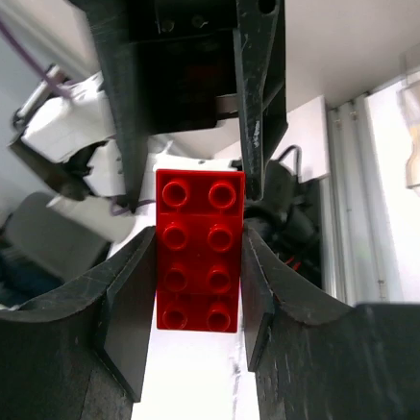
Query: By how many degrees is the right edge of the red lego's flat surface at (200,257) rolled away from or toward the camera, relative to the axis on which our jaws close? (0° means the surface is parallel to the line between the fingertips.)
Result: toward by 1 degree
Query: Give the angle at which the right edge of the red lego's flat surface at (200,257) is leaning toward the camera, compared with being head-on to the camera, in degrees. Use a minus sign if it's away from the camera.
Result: 3
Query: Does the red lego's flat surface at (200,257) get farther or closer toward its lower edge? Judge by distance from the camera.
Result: farther
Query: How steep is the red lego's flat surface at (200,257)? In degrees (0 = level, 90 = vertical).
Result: 65 degrees
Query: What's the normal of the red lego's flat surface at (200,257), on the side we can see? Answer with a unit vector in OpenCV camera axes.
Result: (-0.03, 0.19, -0.98)
